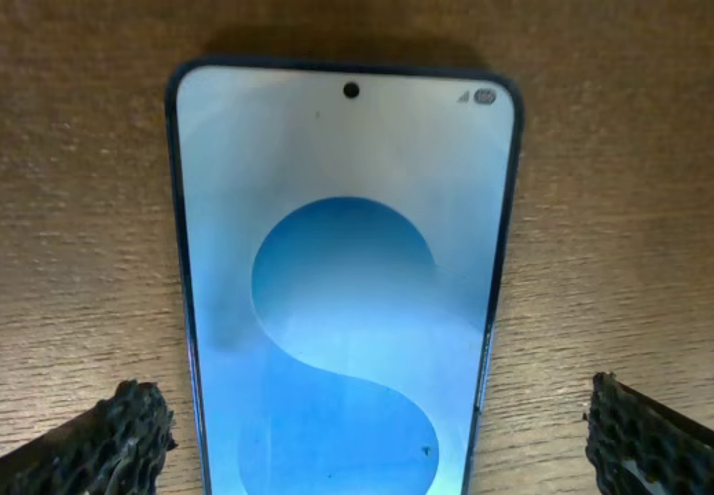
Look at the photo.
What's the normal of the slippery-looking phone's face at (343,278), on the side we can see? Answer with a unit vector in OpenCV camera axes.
[0.04, 0.30, -0.95]

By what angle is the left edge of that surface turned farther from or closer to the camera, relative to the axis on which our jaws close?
Closer to the camera by 6°

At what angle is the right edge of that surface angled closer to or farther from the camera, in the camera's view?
Farther from the camera by 1°

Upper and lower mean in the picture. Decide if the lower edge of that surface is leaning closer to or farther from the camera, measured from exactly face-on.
Farther from the camera

